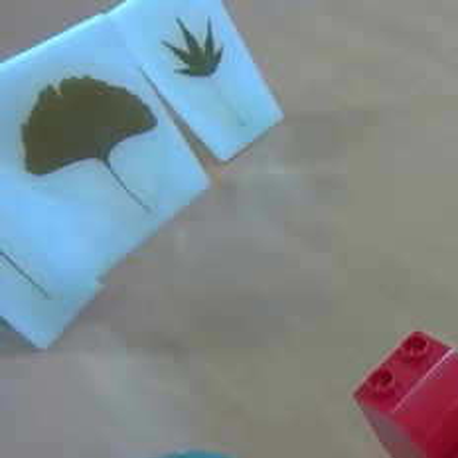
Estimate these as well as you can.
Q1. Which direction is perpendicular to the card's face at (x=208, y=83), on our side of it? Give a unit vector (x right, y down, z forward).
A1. x=0.56, y=0.29, z=-0.78

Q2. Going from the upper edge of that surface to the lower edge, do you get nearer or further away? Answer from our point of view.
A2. further away

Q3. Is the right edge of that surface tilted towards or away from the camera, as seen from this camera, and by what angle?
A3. 34° away

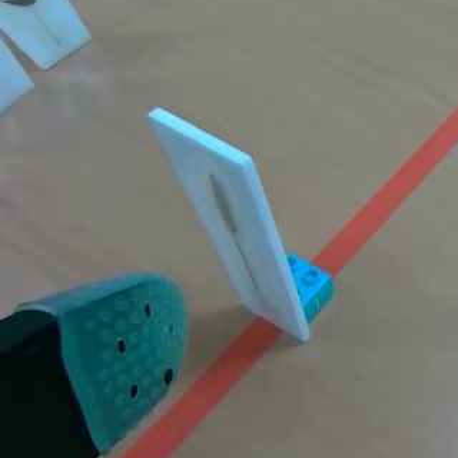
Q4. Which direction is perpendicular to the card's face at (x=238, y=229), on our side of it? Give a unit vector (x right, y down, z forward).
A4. x=-0.67, y=0.66, z=-0.35

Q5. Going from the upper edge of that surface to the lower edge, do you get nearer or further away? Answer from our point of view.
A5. further away

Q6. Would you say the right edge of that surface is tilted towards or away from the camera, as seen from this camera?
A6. towards

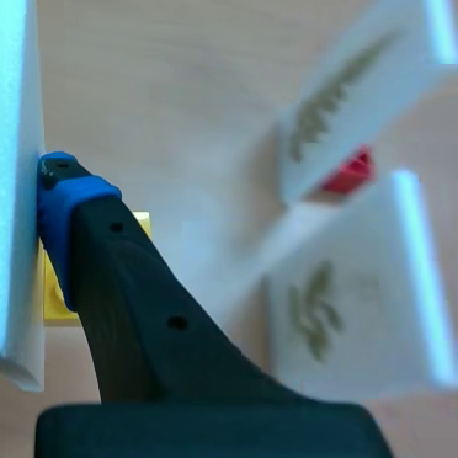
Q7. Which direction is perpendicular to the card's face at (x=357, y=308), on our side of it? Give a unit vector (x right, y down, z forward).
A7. x=-0.94, y=-0.12, z=-0.32

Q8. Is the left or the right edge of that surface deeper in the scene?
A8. left

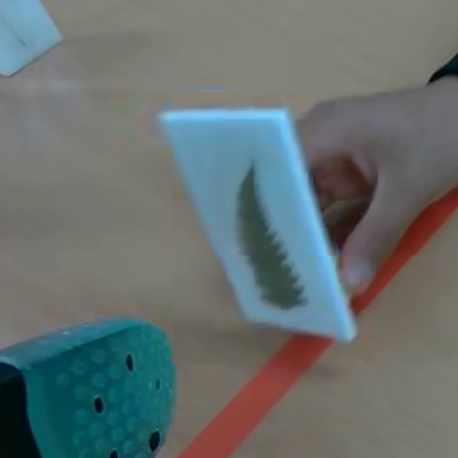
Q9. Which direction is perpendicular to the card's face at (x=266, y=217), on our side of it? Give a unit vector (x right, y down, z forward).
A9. x=-0.55, y=0.51, z=-0.66

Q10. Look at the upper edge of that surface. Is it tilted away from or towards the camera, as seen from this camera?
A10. towards

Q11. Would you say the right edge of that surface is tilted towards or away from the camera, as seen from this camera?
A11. towards

